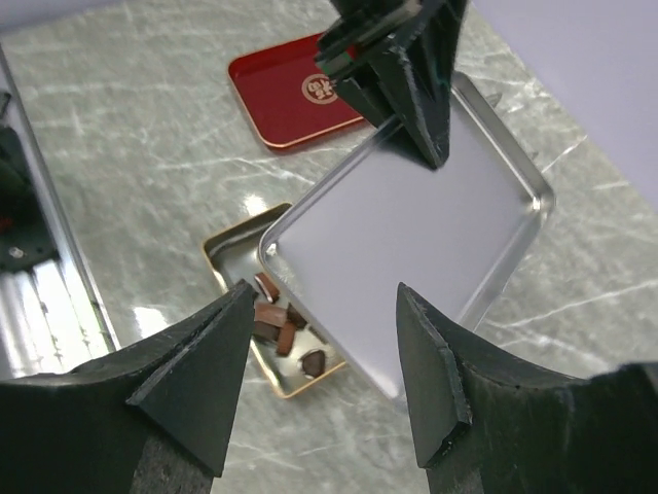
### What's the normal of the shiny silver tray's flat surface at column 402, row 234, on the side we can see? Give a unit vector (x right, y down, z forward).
x=0.40, y=-0.19, z=-0.90

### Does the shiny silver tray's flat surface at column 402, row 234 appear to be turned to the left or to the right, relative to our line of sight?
right

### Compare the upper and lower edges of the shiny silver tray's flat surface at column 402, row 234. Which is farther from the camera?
upper

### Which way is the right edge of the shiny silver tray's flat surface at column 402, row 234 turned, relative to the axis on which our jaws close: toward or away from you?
away

